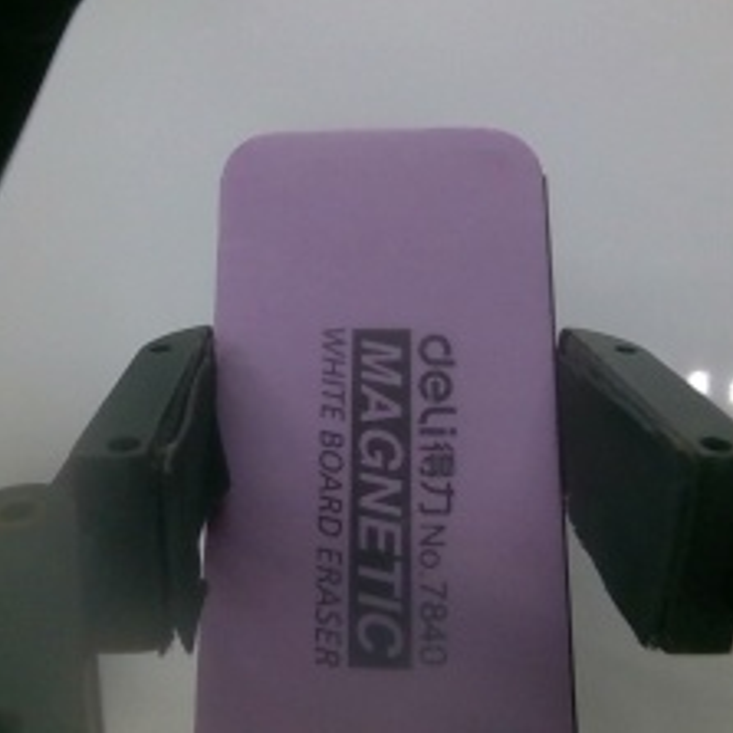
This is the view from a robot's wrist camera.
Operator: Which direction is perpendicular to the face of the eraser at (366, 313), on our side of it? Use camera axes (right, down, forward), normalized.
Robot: [0.11, -0.07, -0.99]
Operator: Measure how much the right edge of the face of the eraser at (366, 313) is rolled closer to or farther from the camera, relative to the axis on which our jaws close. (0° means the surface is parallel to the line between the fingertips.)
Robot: farther by 2°
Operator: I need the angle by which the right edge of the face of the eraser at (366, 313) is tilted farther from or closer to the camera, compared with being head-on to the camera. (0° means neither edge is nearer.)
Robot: farther by 6°
